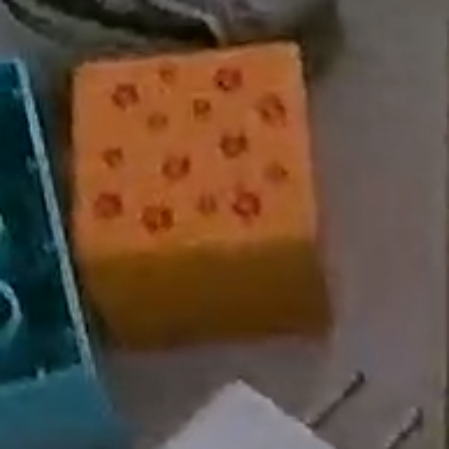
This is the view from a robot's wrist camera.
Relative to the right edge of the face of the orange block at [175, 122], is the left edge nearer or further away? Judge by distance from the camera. further away
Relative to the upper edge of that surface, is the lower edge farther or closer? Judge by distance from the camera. closer
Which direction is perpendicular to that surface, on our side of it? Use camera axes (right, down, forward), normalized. [-0.11, -0.45, -0.89]
